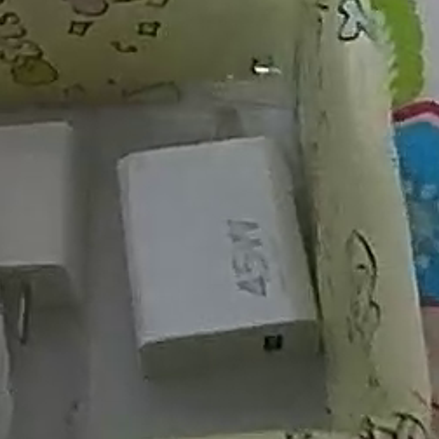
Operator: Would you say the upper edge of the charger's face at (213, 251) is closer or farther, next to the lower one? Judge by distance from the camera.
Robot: Farther.
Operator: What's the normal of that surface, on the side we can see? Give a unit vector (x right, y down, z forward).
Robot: x=-0.08, y=-0.49, z=-0.87
